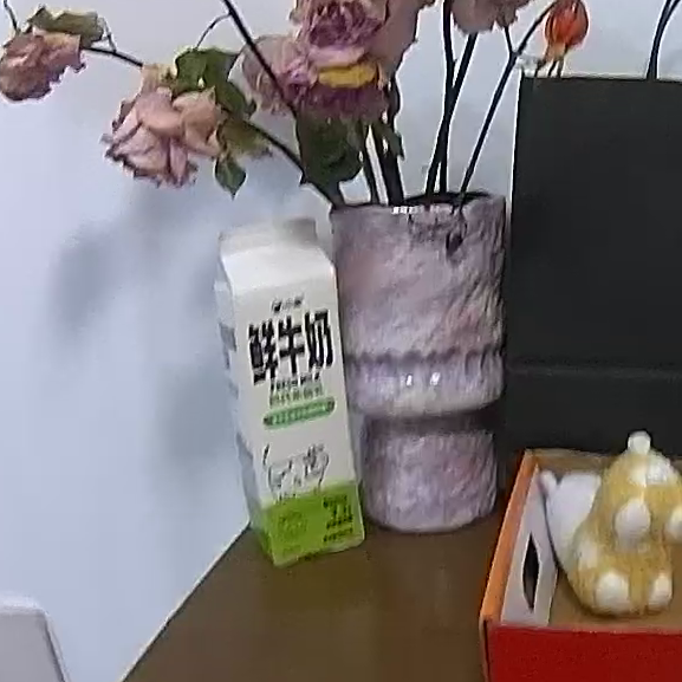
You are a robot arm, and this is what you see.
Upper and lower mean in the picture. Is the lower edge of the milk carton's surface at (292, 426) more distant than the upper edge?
yes
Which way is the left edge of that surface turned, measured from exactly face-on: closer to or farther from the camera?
closer
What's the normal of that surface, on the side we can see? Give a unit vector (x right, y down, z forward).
(0.31, 0.16, -0.94)
